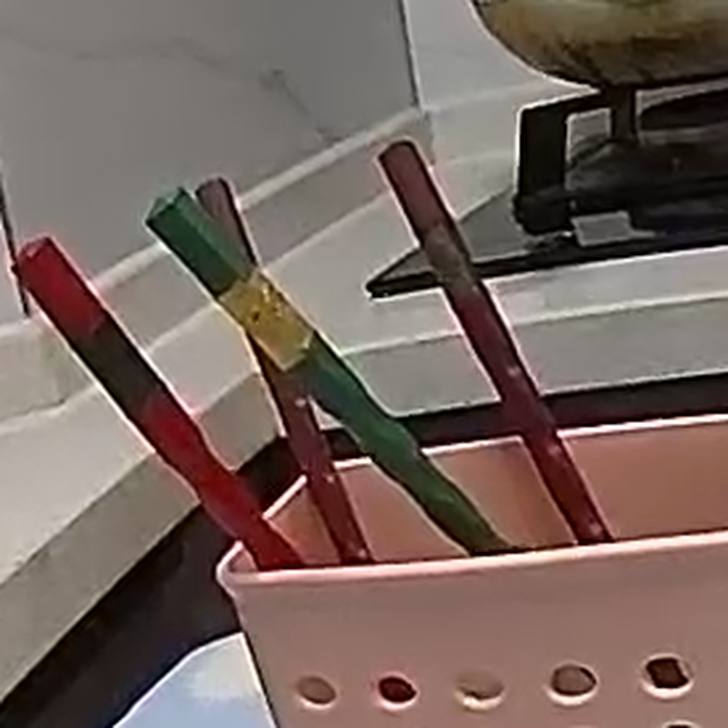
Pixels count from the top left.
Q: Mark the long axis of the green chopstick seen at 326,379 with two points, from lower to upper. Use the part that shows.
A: 500,557 and 155,202
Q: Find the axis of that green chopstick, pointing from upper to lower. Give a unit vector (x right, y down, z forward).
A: (0.66, 0.68, 0.31)
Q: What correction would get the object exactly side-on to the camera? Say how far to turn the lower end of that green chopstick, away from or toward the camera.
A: Turn it toward the camera by 18°
